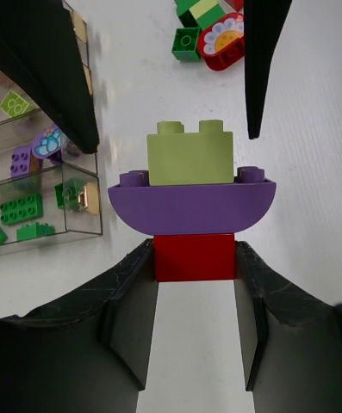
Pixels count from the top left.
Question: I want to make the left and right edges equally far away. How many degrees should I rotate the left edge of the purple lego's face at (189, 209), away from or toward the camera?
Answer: Turn it toward the camera by 3 deg.

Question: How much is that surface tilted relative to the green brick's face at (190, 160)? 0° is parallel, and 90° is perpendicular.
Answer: 3 deg.

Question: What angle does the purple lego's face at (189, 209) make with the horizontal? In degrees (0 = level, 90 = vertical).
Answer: 29 deg.

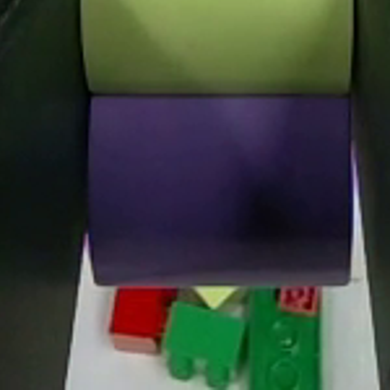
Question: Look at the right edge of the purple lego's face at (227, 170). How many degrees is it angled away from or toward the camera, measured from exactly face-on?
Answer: 0 deg.

